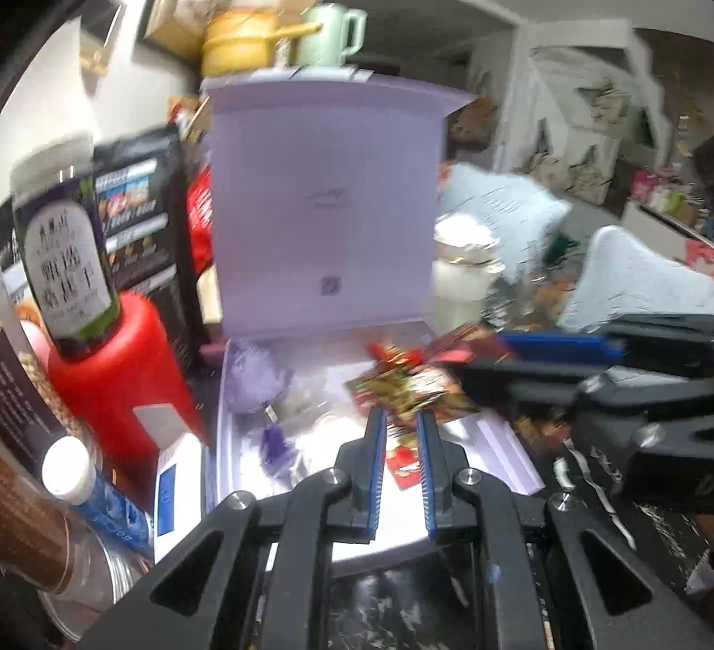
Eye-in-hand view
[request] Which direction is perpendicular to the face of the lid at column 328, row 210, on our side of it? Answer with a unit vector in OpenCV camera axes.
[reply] (0.23, 0.39, -0.89)
